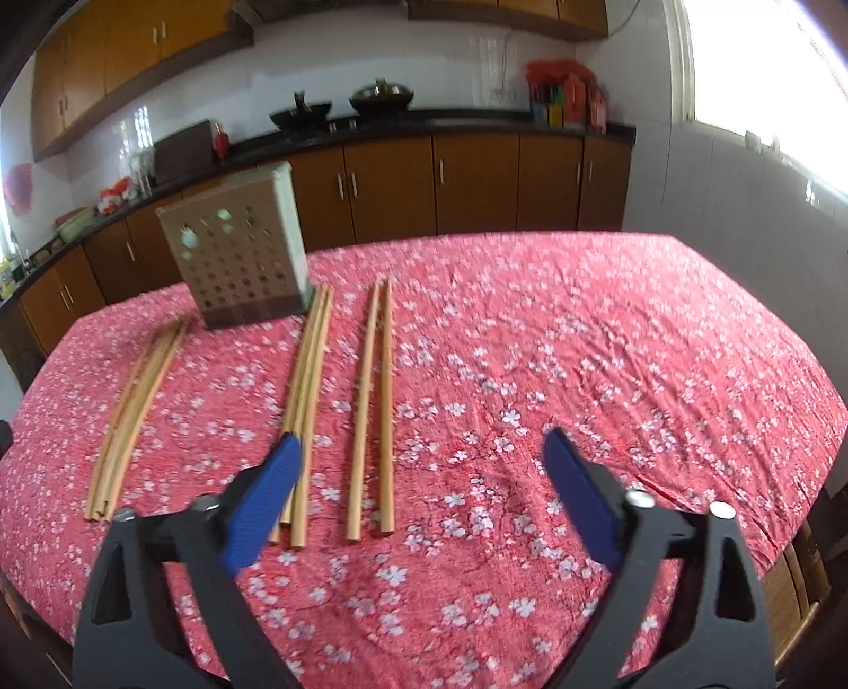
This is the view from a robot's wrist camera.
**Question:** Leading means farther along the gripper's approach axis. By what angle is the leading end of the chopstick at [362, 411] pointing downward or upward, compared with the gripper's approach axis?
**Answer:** Up by 24 degrees

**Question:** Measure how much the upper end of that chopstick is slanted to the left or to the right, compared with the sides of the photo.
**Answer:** Right by 5 degrees

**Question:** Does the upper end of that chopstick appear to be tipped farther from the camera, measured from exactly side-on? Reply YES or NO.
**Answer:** YES

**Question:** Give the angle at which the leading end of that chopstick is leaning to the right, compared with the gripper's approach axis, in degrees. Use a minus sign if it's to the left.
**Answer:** -3

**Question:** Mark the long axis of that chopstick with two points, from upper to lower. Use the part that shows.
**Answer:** [377, 280] and [354, 540]

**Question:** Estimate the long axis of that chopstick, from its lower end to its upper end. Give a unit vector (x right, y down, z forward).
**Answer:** [-0.06, -0.63, 0.77]

